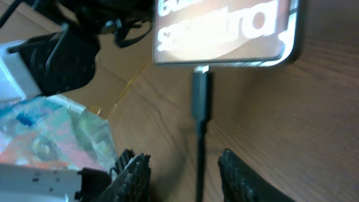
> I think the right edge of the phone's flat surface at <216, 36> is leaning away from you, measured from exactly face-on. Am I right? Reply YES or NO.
NO
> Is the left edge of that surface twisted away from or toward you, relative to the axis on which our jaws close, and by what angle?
52° away.
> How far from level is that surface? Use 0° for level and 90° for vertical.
33°.
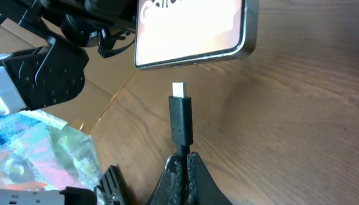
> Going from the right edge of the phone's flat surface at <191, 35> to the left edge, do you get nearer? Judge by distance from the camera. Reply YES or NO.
NO
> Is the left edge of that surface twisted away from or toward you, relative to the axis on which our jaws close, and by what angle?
47° away.
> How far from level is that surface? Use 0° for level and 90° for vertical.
29°.
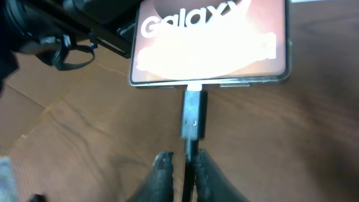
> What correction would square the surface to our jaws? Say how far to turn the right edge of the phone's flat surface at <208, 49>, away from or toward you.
Turn it 23° away from me.
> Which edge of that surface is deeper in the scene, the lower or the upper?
Upper.
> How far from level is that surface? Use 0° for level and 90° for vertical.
28°.
